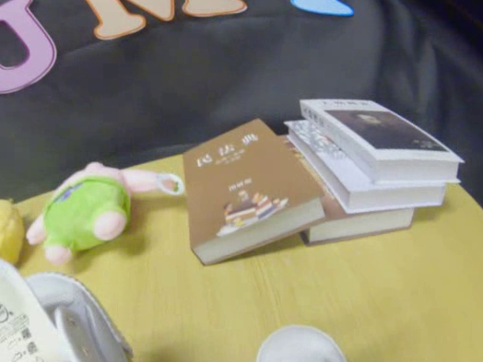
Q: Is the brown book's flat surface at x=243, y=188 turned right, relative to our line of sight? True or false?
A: false
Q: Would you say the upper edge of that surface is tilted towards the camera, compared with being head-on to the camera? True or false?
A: false
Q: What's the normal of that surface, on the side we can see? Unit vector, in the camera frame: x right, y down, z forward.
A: x=-0.42, y=-0.72, z=-0.55
